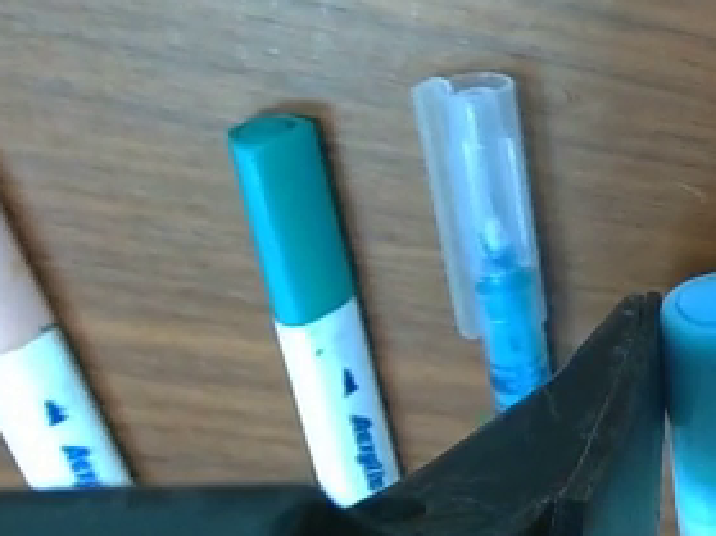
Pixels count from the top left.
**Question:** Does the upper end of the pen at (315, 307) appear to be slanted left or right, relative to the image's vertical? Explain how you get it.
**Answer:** Ends: upper (267, 115); lower (363, 499)
Result: left

